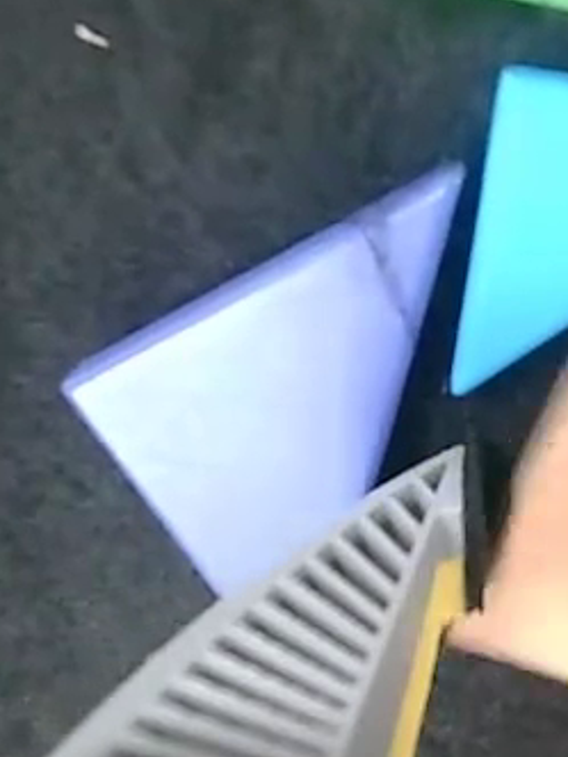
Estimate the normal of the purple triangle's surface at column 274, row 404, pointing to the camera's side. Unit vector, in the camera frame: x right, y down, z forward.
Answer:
(-0.20, 0.39, -0.90)
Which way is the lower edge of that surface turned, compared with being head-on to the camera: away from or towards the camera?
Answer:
away from the camera
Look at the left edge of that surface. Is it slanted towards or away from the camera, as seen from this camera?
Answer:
away from the camera
